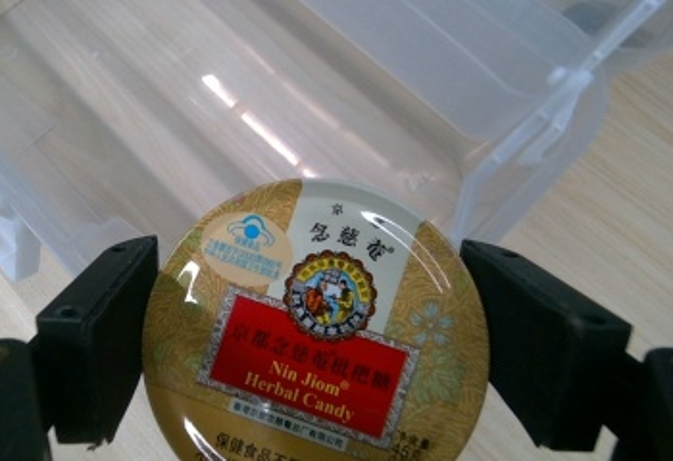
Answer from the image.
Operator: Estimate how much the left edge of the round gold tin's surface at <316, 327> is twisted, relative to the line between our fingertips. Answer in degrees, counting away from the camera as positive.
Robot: 4
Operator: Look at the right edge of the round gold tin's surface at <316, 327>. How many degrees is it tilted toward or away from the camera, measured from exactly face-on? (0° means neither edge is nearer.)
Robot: Away by 4 degrees
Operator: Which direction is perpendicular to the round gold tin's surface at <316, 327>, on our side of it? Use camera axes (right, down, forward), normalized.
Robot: [0.11, -0.08, -0.99]
